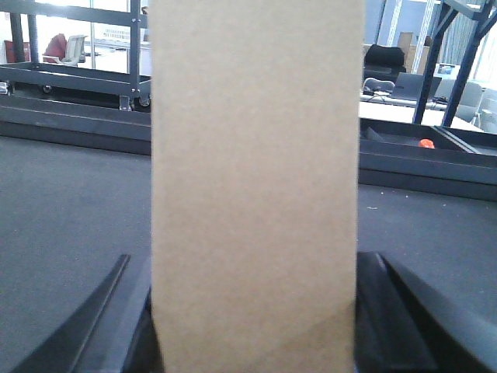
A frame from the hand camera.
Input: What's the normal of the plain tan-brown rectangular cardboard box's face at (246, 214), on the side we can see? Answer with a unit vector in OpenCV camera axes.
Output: (0.00, 0.05, -1.00)
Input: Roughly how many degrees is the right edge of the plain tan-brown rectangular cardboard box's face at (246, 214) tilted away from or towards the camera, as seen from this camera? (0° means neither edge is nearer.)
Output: 0°.
